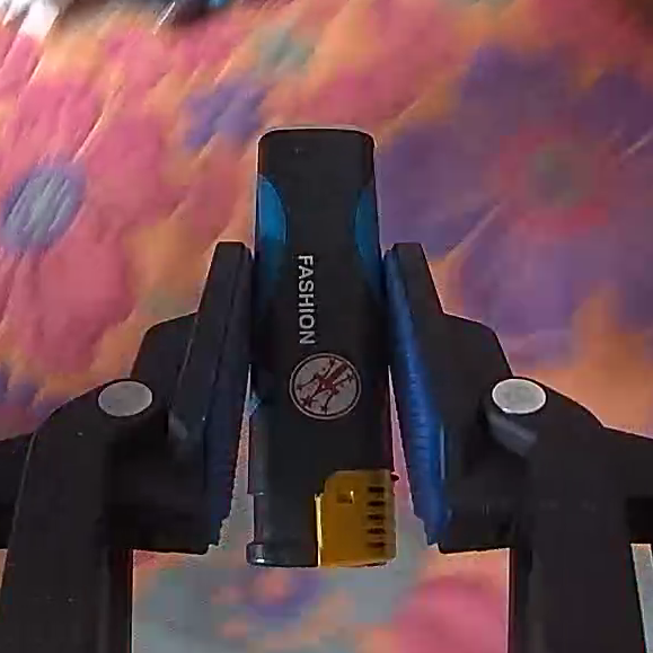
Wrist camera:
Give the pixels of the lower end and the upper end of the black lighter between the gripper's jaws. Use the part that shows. (x=326, y=567) and (x=312, y=129)
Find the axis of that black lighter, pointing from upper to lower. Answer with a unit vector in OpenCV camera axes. [0.04, 0.92, -0.40]
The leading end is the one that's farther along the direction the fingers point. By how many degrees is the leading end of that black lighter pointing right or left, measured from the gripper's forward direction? left by 2 degrees
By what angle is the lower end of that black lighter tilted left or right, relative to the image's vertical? right by 2 degrees
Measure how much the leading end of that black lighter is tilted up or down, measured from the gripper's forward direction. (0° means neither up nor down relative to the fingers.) up by 32 degrees
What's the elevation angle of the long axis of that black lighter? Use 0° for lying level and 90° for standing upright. 1 degree
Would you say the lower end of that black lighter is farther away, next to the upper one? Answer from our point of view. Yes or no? no
